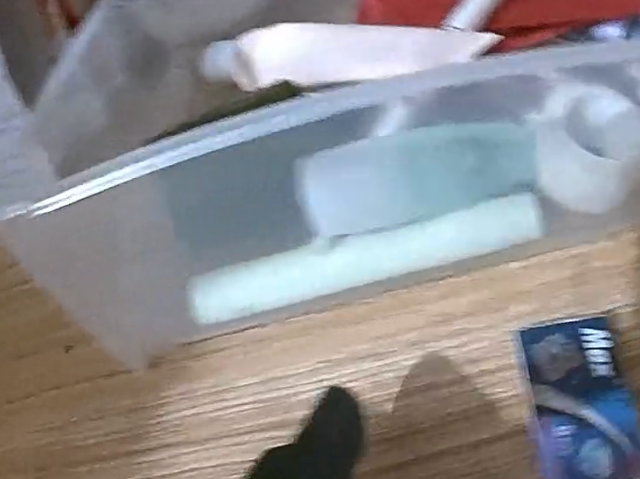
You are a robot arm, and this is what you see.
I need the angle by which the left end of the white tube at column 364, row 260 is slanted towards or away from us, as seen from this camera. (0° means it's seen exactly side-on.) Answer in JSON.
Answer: {"direction": "away", "degrees": 3}
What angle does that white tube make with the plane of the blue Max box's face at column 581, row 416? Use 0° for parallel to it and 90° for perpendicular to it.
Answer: 2 degrees
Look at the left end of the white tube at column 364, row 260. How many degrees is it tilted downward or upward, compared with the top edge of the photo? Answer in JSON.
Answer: {"direction": "down", "degrees": 14}
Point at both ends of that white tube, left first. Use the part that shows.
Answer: column 188, row 305 and column 543, row 218
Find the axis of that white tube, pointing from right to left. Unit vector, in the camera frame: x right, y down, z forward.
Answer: x=-0.97, y=0.23, z=0.11
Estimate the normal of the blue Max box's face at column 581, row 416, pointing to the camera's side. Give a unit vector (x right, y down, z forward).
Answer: x=-0.26, y=-0.61, z=-0.75
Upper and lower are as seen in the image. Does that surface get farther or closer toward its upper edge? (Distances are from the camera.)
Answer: Farther
